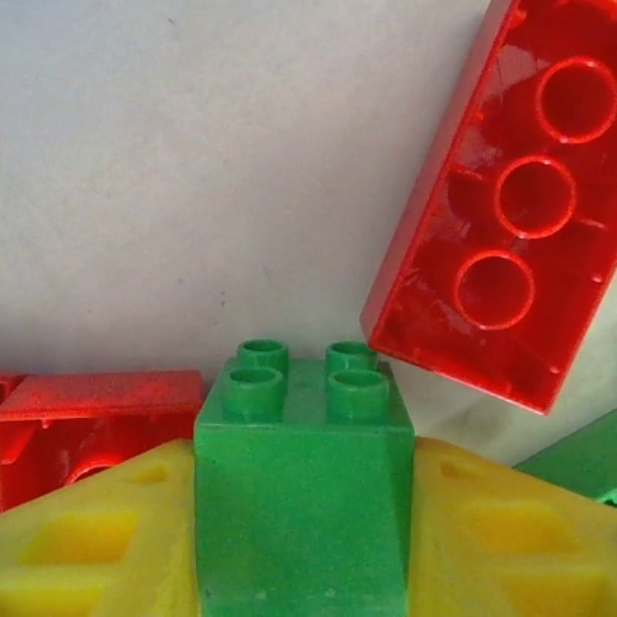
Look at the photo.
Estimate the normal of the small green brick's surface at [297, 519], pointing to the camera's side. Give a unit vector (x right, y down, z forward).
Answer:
[-0.01, 0.17, -0.99]
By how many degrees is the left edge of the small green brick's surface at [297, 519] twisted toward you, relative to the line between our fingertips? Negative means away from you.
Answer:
-1
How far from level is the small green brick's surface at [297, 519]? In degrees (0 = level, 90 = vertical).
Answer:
3°
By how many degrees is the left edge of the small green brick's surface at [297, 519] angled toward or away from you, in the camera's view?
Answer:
2° away from me
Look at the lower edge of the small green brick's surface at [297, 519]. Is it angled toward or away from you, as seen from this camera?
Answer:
Away from me
